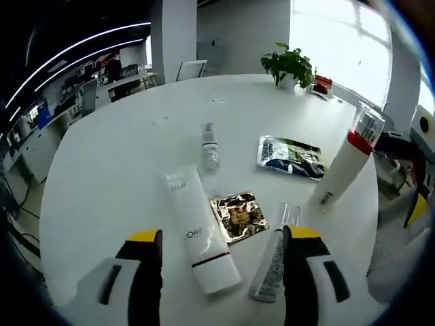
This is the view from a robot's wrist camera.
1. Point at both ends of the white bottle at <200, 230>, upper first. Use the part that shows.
<182, 168> and <223, 289>
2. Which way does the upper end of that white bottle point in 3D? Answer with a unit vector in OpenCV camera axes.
(-0.34, -0.58, 0.74)
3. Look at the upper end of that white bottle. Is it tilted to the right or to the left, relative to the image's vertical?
left
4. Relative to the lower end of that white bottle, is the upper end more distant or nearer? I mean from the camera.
more distant
